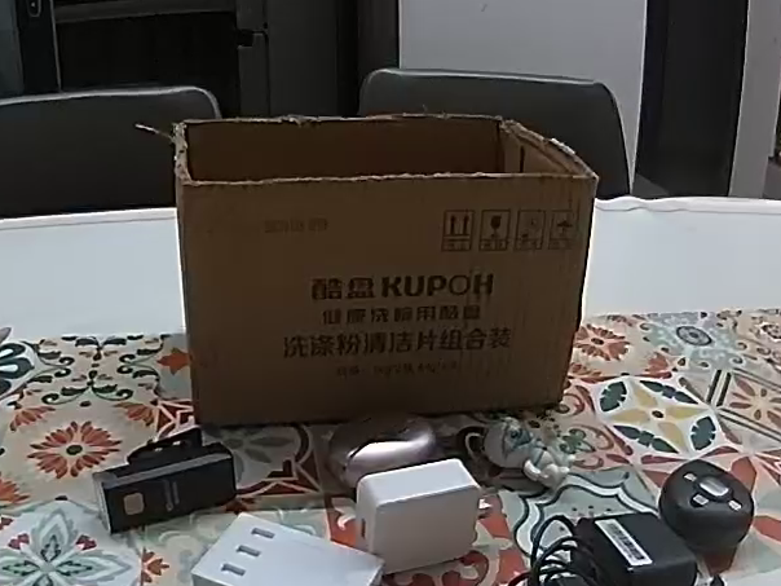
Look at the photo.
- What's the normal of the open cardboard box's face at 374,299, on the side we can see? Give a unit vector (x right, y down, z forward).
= x=0.23, y=0.43, z=-0.87
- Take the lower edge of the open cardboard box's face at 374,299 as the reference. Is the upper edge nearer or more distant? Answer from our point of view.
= nearer
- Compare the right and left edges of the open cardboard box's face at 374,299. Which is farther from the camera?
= the right edge
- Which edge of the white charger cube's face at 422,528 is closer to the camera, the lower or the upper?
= the upper edge
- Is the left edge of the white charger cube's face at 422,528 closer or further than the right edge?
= closer
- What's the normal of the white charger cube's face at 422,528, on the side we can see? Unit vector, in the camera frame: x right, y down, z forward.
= x=0.38, y=0.34, z=-0.86
